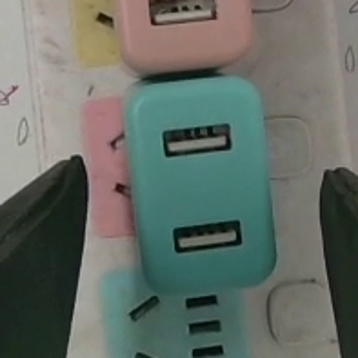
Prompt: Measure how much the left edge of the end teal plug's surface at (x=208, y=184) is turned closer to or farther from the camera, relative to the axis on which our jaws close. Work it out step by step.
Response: Normal (right, down, forward): x=0.06, y=0.15, z=-0.99
Line between the fingertips: x=1.00, y=0.01, z=-0.05
Result: 6° closer

